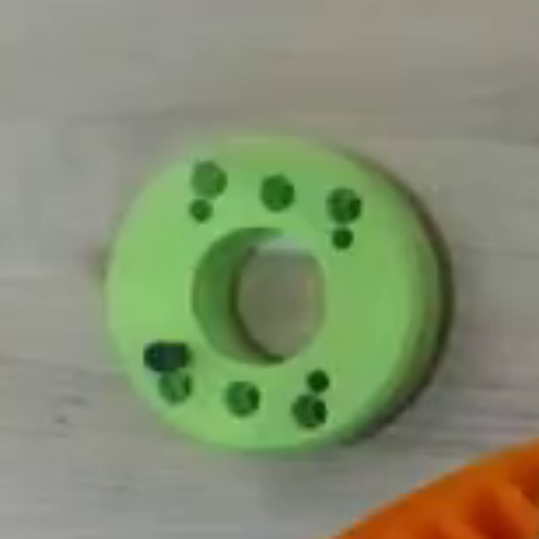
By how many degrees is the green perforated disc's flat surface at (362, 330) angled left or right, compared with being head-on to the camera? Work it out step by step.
Normal (right, down, forward): [-0.45, -0.06, -0.89]
Result: left by 23°
